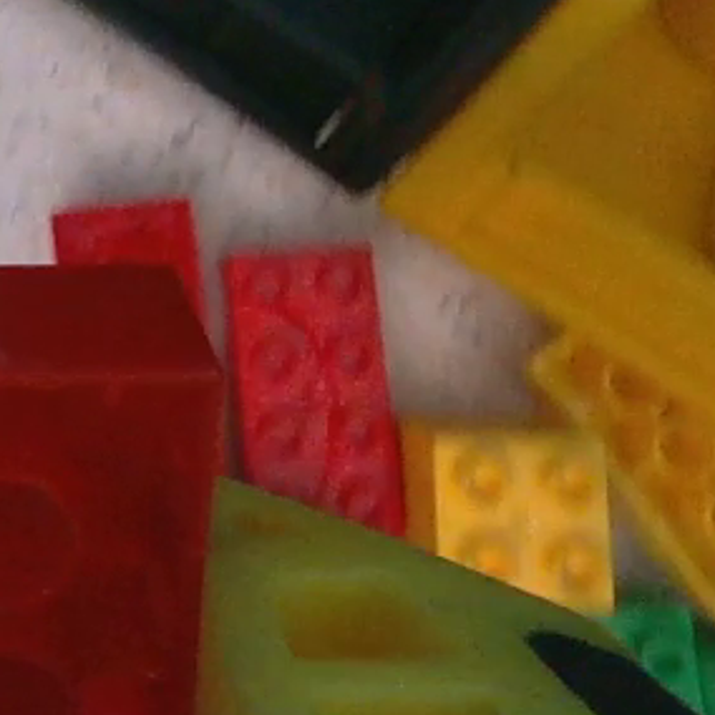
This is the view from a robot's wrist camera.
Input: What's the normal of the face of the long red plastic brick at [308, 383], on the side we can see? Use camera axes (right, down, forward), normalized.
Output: (0.22, 0.08, -0.97)
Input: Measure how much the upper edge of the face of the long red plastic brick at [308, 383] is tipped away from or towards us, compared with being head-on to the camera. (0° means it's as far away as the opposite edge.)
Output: 6 deg towards
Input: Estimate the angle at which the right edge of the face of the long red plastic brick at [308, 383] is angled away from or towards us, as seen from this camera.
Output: 10 deg away
